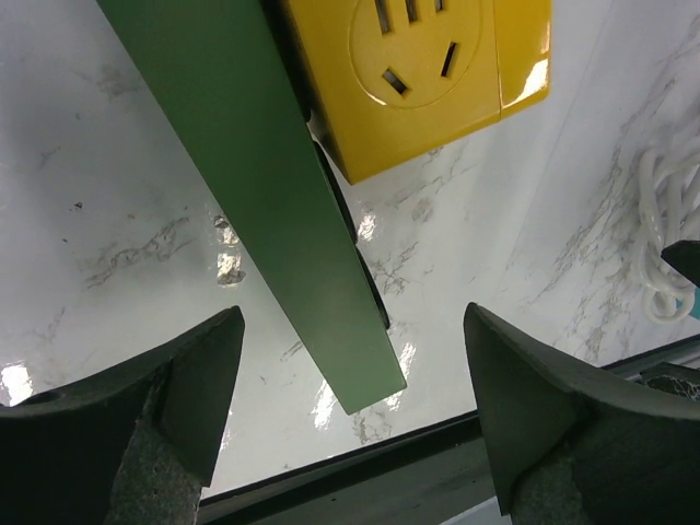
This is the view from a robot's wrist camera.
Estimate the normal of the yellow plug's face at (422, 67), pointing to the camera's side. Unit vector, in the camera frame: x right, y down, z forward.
(0.32, 0.55, -0.77)

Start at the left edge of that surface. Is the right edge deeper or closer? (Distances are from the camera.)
Deeper.

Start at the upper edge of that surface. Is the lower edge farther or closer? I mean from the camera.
Farther.

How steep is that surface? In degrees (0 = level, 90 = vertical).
10 degrees.

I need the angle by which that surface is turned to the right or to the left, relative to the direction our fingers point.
20 degrees to the right.

